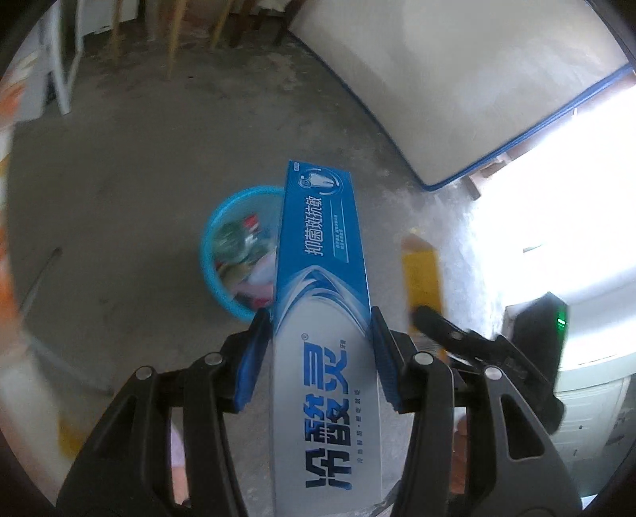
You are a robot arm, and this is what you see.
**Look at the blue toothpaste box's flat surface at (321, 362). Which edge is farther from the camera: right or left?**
Right.

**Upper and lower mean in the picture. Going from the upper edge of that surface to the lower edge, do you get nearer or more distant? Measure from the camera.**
Nearer.

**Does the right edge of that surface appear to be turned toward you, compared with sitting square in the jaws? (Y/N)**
N

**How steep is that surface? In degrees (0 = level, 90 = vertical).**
19°.

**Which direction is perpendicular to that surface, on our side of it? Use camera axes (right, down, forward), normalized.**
[0.27, -0.55, -0.79]

